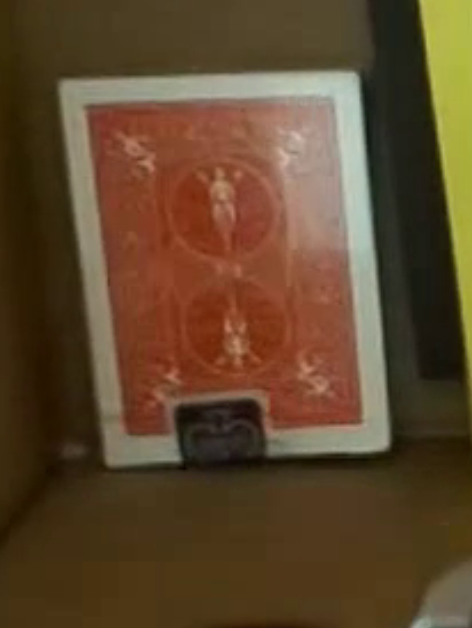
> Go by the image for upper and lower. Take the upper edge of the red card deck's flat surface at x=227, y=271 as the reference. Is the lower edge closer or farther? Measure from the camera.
farther
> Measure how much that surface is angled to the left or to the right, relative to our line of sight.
12° to the left
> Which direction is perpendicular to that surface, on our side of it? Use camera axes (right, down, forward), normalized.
(-0.21, 0.23, -0.95)
